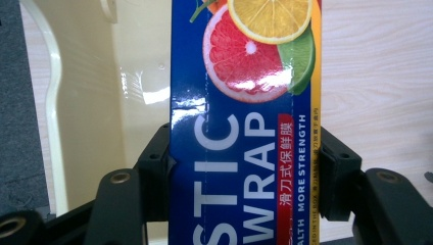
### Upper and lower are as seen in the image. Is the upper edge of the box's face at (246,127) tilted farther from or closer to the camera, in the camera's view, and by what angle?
0°.

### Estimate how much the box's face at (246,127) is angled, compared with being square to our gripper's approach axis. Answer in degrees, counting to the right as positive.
1

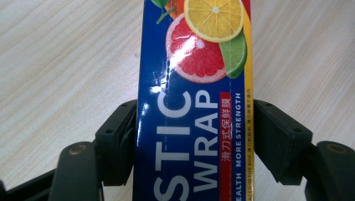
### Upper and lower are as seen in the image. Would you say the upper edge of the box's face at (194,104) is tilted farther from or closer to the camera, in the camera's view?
Farther from the camera.

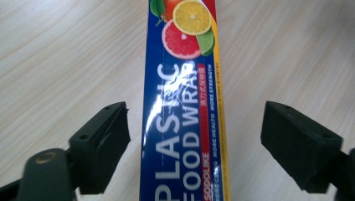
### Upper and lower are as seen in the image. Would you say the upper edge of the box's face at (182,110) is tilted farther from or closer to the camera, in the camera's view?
Farther from the camera.

